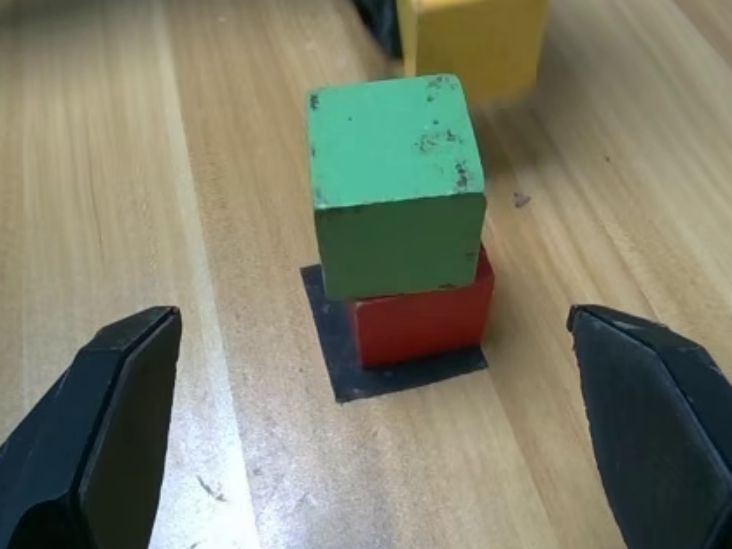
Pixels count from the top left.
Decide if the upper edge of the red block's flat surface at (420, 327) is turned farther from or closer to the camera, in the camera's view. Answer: closer
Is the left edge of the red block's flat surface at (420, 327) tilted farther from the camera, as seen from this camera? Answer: nope
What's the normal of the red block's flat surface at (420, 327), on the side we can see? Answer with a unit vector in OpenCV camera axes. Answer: (0.19, 0.78, -0.60)
